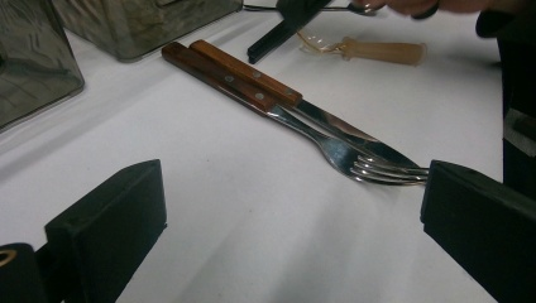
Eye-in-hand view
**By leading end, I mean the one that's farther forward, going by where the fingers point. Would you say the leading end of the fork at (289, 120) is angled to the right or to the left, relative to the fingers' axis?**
left

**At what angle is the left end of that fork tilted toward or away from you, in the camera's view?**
away by 17°

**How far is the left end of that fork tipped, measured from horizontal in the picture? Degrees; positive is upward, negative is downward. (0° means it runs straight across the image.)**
32

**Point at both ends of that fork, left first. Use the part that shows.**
(164, 44) and (414, 198)

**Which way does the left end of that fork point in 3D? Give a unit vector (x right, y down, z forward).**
[-0.81, -0.54, 0.23]

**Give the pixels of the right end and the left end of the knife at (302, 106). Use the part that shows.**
(413, 172) and (192, 41)

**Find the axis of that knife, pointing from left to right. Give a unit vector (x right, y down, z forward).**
[0.81, 0.54, -0.22]

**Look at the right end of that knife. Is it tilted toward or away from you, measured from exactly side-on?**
toward

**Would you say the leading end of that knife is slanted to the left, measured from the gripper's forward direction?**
yep

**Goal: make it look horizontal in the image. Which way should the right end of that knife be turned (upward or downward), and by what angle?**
turn it up by 31°

